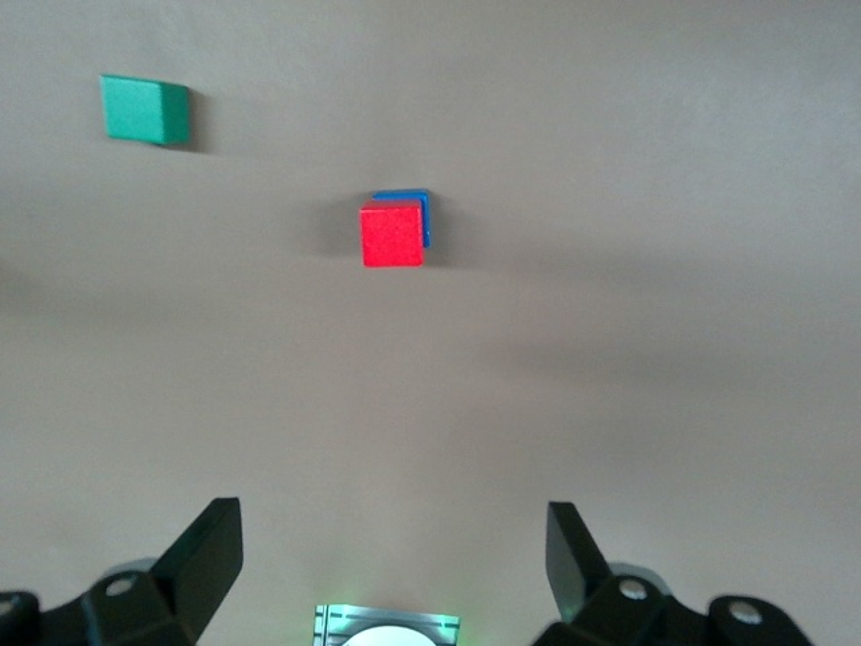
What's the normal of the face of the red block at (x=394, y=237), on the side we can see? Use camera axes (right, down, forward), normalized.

(-0.04, 0.38, -0.92)

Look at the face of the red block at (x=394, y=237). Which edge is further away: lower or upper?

lower

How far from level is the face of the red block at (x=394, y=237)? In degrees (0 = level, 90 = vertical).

4 degrees

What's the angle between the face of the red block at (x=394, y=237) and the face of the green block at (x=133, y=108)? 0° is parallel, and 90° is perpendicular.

4 degrees

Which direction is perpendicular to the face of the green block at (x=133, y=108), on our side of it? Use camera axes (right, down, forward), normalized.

(0.01, 0.34, -0.94)

